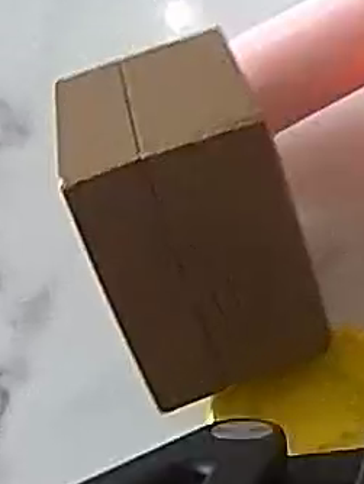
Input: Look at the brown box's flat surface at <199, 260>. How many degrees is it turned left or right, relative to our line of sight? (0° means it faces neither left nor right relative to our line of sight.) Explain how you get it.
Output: Normal (right, down, forward): (0.11, 0.45, -0.89)
Result: right by 8 degrees
